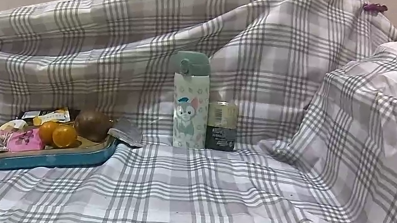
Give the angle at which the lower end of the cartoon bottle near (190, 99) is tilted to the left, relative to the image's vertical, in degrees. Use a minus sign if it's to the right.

4

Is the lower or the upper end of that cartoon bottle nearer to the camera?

upper

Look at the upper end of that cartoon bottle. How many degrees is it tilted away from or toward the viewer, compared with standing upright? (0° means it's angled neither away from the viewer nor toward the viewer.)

2 degrees toward

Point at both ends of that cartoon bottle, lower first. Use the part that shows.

(187, 148) and (193, 51)

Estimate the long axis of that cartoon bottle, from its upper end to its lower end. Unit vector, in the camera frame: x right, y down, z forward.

(-0.11, 0.96, 0.24)

